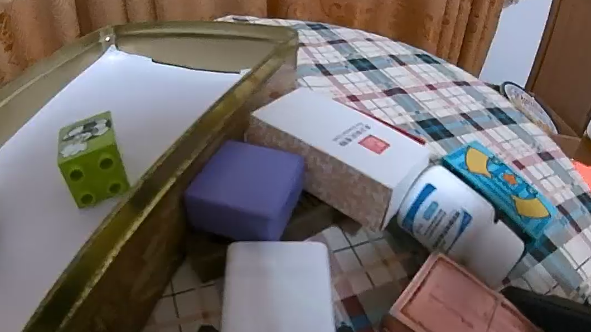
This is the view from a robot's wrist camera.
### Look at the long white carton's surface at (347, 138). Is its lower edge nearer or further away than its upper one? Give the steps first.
Normal (right, down, forward): x=0.05, y=-0.76, z=-0.65
Result: nearer

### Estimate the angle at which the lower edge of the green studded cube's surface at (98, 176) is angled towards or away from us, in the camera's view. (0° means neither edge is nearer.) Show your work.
Normal (right, down, forward): x=0.47, y=0.51, z=-0.72
Result: 31° away

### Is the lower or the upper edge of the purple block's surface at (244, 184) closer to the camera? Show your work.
Normal (right, down, forward): x=0.07, y=-0.76, z=-0.65
Result: lower

